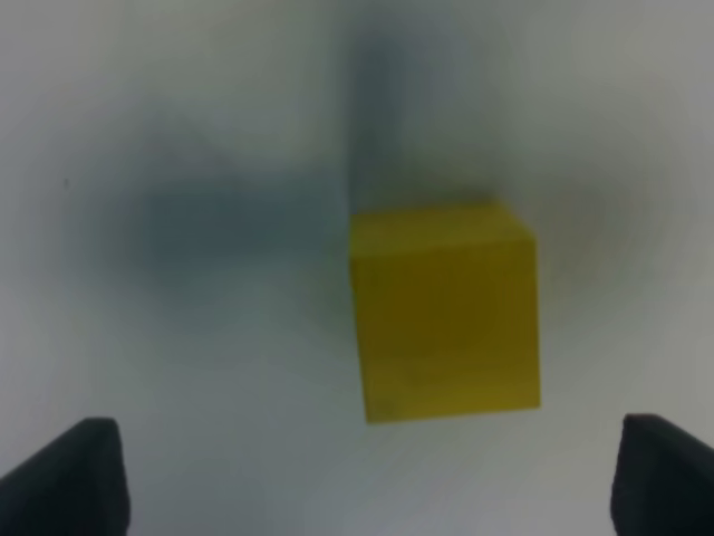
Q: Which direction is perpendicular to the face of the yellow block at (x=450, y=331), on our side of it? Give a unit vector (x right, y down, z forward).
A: (-0.03, 0.28, -0.96)
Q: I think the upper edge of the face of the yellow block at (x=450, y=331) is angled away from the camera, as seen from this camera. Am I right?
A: No.
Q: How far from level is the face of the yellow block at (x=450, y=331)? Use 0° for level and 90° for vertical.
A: 2°.
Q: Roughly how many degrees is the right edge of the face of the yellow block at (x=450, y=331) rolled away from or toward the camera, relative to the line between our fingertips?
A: Toward by 1°.
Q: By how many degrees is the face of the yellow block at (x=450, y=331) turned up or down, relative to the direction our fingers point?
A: Up by 7°.
